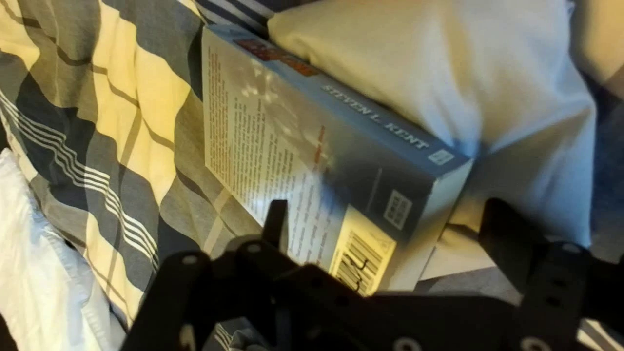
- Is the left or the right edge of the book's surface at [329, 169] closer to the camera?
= the right edge
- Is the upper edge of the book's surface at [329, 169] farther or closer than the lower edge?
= closer
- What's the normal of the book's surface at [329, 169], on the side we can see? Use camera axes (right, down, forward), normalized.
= (-0.74, 0.21, -0.64)
